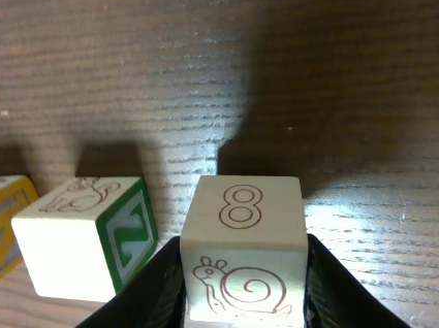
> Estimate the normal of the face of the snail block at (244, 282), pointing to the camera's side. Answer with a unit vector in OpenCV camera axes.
[-0.14, 0.46, -0.88]
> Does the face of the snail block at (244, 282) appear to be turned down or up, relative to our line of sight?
down
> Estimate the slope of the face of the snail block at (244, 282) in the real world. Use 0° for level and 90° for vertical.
9°
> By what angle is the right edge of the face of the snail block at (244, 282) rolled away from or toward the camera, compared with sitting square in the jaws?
5° toward the camera
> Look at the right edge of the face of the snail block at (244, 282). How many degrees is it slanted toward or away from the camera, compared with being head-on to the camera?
6° toward the camera
